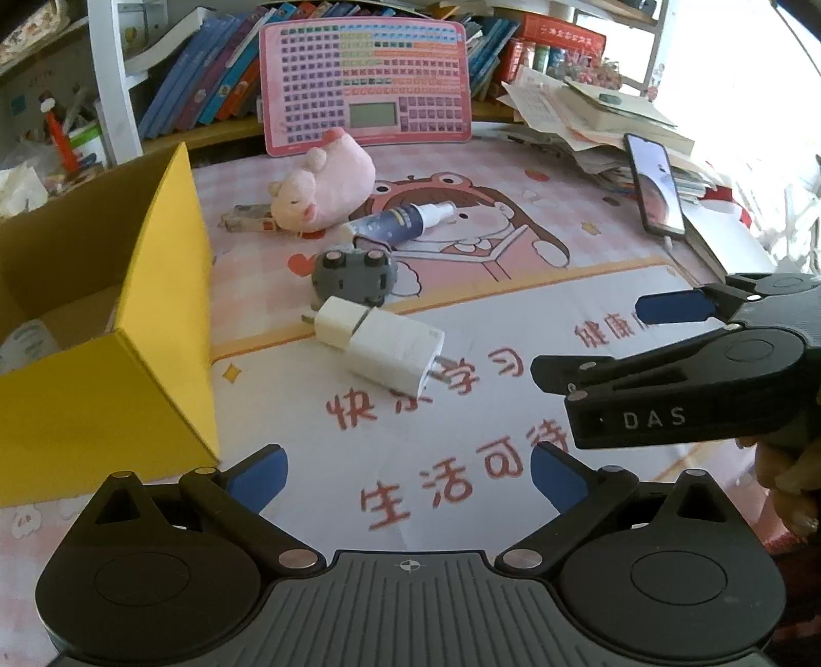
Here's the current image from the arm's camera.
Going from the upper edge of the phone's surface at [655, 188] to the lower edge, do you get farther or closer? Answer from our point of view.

Closer

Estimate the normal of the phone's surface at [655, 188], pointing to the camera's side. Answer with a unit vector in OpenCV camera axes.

x=0.02, y=-0.17, z=-0.99

